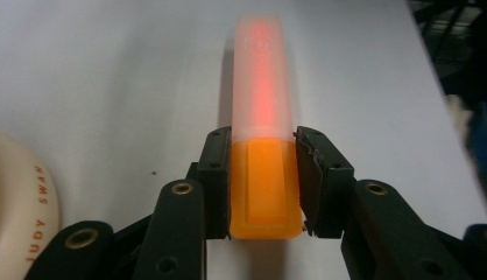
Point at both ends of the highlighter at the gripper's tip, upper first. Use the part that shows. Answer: 260,14 and 264,238
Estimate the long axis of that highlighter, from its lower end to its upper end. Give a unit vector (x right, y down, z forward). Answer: x=0.02, y=-0.87, z=0.50
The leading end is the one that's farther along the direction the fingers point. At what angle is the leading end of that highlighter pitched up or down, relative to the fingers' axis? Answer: Up by 43°.
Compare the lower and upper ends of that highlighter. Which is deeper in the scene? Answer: Upper.
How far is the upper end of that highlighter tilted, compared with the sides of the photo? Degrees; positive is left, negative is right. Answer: 1
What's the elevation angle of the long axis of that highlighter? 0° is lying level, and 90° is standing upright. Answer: 2°.
